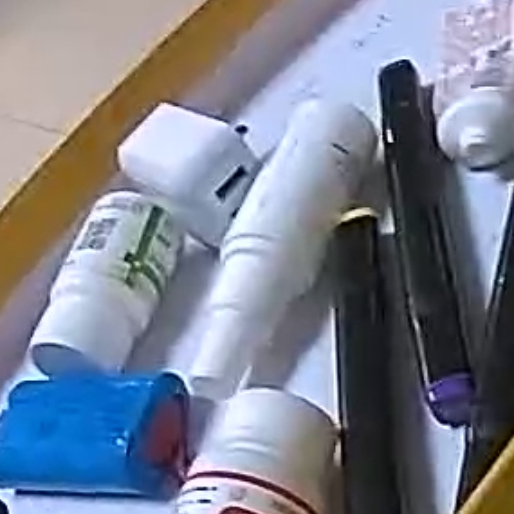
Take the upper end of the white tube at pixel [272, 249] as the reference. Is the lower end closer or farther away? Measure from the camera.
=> closer
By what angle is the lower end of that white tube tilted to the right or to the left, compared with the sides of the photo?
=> 27 degrees left
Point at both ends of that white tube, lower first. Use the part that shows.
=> [200, 396] and [350, 105]
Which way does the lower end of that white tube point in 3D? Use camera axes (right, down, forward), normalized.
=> [-0.41, 0.82, -0.39]
